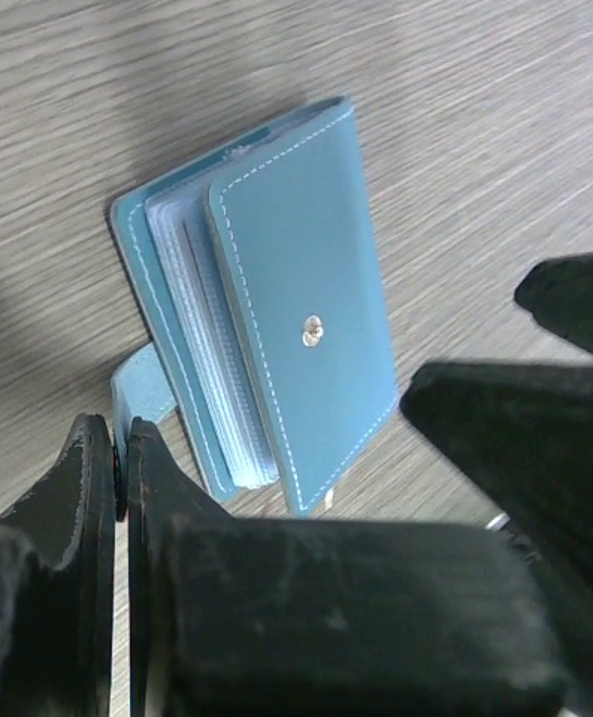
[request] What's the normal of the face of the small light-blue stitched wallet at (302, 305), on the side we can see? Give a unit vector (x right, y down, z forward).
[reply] [0.80, 0.12, -0.59]
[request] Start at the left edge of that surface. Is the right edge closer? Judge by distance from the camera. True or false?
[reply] false
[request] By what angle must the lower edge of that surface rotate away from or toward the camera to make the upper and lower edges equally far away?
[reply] turn it toward the camera by 5°
